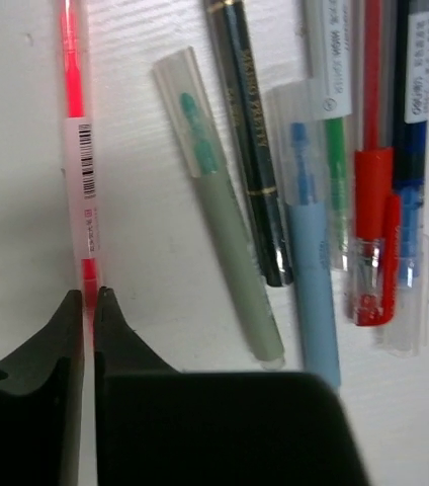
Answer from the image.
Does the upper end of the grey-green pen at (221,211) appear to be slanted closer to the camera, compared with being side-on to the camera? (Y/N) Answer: Y
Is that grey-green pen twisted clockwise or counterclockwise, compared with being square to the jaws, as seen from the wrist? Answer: CCW
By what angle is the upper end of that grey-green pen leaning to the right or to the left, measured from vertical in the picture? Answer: 17° left
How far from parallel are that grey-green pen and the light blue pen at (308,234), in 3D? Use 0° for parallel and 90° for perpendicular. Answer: 8°
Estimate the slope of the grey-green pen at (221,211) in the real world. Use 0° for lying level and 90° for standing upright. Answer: 2°
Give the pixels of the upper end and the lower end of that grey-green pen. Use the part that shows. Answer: (172,54) and (270,369)
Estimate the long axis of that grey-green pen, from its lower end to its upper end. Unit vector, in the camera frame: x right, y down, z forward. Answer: [-0.28, -0.90, -0.33]
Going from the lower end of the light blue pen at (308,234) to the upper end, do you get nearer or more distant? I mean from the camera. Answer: Nearer
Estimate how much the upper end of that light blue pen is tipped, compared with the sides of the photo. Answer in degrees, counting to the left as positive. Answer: 5
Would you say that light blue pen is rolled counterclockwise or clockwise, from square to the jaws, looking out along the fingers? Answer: CCW
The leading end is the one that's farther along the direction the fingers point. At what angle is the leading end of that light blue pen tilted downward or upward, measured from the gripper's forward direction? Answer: 58° up
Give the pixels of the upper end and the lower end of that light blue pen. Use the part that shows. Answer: (293,82) and (322,387)
